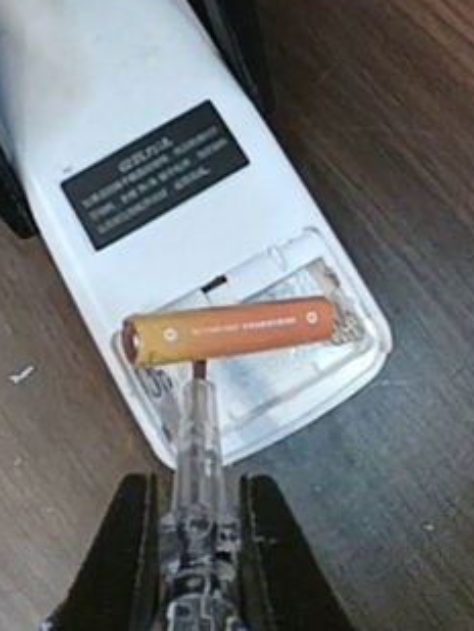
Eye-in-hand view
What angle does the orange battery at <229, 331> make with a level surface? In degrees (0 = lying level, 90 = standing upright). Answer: 8 deg
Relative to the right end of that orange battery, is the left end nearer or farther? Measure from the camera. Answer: Nearer
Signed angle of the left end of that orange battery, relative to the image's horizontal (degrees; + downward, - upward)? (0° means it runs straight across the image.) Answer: 7
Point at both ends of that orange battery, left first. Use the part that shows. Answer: <122, 342> and <335, 317>
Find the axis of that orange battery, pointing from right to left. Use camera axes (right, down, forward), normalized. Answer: [-0.98, 0.11, -0.19]
